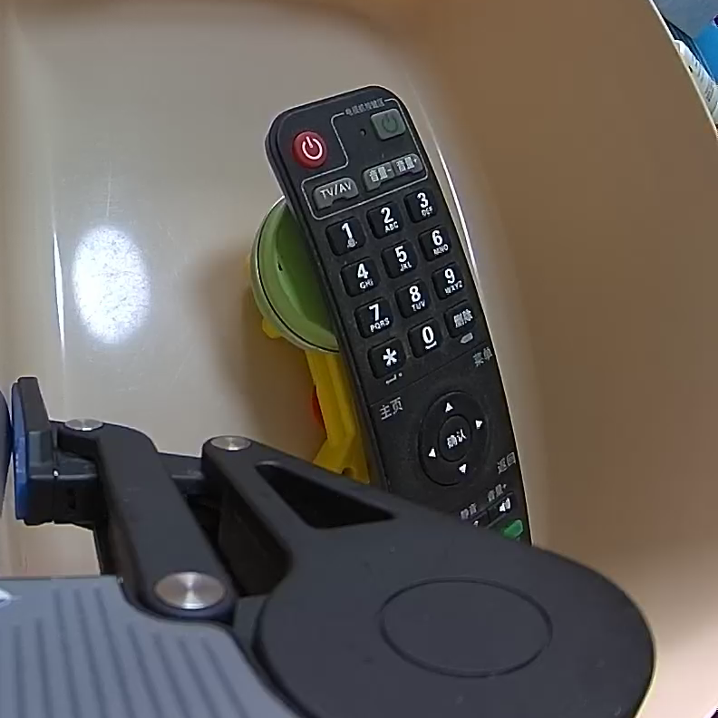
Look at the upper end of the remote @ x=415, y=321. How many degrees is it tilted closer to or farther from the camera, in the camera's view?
Closer by 7°.
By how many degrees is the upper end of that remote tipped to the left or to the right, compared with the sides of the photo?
Left by 17°.
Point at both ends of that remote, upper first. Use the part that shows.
x=326, y=91 and x=472, y=560
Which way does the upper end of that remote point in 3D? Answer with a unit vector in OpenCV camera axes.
x=-0.32, y=-0.94, z=-0.13
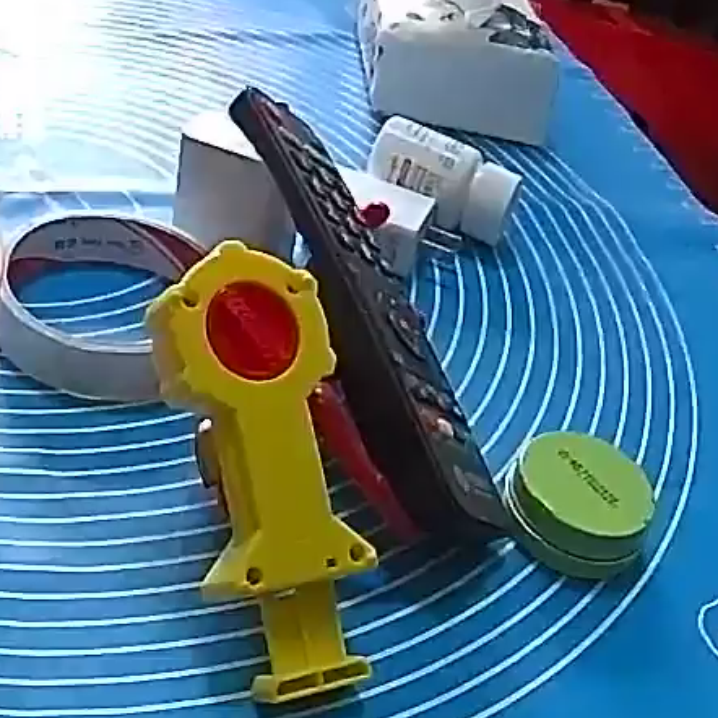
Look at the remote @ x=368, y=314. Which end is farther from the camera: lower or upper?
Upper.
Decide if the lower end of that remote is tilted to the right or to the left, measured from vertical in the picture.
Right.
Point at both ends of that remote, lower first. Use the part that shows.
x=463, y=552 and x=260, y=82
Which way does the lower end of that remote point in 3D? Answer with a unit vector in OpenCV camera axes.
x=0.34, y=0.83, z=-0.45
